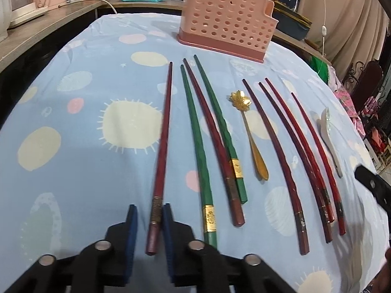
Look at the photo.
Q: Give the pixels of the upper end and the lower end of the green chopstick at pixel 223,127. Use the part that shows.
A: 193,55 and 244,203
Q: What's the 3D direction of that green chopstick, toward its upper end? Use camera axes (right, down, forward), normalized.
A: [-0.15, -0.79, 0.59]
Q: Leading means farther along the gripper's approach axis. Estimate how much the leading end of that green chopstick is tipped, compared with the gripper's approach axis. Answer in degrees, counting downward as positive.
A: -42
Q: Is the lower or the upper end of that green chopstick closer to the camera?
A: Lower.
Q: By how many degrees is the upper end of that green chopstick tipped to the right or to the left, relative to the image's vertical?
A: Left by 19°.
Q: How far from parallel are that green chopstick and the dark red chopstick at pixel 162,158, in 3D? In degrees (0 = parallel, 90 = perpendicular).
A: 7°.
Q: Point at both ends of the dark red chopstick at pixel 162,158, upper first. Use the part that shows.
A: 170,62 and 151,255
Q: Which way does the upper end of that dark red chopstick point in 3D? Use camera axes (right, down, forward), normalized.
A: [-0.02, -0.79, 0.61]
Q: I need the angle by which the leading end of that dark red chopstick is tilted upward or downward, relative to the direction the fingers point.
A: Up by 42°.
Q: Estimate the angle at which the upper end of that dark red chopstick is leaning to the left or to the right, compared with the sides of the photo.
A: Right by 6°.
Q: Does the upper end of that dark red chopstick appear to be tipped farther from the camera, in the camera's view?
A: Yes.
